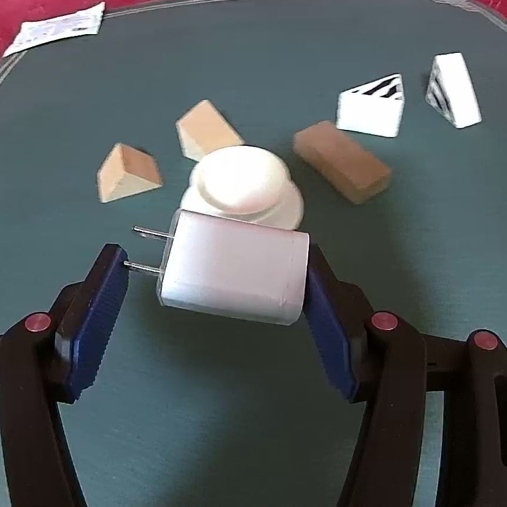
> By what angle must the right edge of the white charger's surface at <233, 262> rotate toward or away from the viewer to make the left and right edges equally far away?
Turn it 6 deg toward the viewer.
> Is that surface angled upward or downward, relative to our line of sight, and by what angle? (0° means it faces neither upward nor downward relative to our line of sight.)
20 deg up.
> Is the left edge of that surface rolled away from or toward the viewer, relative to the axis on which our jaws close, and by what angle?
2 deg toward.
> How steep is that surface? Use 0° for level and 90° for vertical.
15 deg.
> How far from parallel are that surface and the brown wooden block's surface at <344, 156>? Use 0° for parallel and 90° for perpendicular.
15 deg.
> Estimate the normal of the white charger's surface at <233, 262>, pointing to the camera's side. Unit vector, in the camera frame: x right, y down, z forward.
(0.14, -0.36, -0.92)
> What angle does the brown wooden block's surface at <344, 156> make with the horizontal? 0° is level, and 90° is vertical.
2 deg.
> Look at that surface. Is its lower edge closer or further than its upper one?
Closer.
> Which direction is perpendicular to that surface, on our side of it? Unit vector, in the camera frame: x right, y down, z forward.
(-0.03, -0.52, -0.85)
